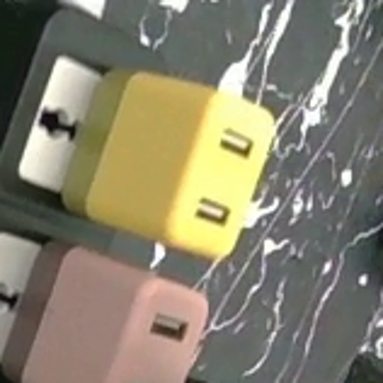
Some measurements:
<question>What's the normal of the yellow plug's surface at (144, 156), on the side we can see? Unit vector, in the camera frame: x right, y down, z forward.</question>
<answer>[-0.51, -0.18, -0.84]</answer>
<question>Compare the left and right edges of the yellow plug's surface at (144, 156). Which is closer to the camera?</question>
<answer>the right edge</answer>
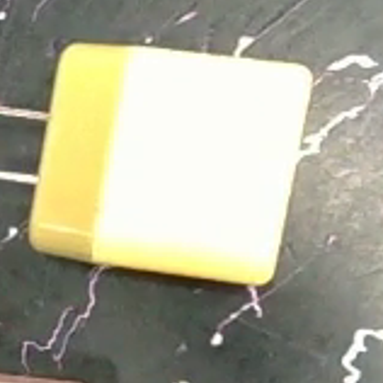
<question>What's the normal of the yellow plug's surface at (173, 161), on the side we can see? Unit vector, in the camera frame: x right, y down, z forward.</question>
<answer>[-0.02, -0.09, -1.00]</answer>
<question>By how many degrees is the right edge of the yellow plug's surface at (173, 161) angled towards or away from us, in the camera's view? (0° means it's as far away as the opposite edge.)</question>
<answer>towards us by 2°</answer>
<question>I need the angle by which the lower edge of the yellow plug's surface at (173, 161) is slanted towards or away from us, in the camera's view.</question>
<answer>towards us by 7°</answer>
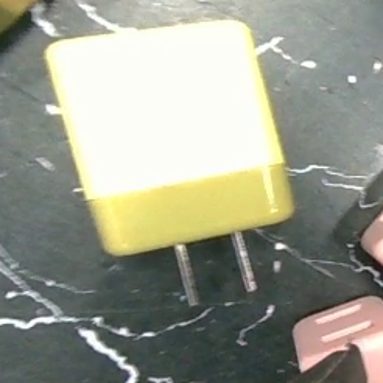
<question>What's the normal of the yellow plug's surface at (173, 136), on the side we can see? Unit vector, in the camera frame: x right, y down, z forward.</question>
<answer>[-0.05, 0.00, -1.00]</answer>
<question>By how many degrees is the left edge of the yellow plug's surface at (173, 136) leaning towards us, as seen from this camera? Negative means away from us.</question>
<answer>-4</answer>
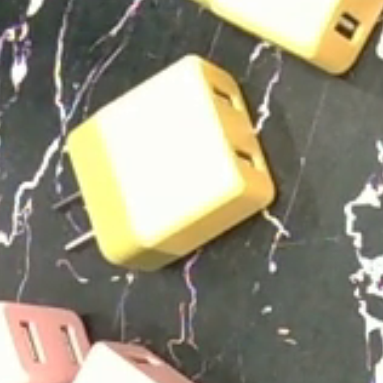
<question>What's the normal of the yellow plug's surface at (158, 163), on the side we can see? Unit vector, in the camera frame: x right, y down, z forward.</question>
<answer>[-0.47, -0.18, -0.86]</answer>
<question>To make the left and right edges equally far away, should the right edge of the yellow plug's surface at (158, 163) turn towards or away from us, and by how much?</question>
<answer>turn it away from us by 31°</answer>
